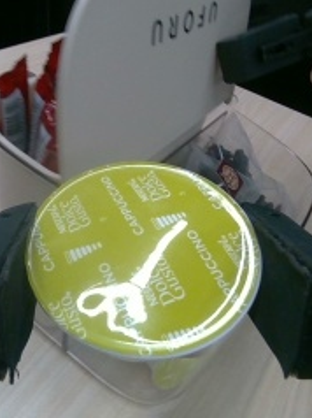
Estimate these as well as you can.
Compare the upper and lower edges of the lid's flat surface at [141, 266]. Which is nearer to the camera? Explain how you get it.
Normal (right, down, forward): [0.00, -0.60, -0.80]
Result: lower
